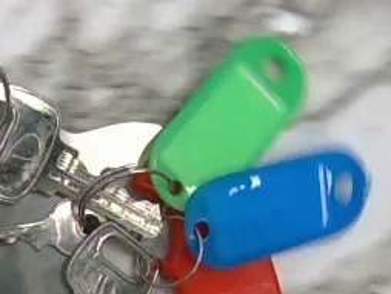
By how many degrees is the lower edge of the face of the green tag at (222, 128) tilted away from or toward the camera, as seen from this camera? 15° toward.
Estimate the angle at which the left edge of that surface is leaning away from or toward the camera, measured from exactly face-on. 22° toward.
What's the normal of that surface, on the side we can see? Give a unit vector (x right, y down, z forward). [0.33, -0.21, -0.92]
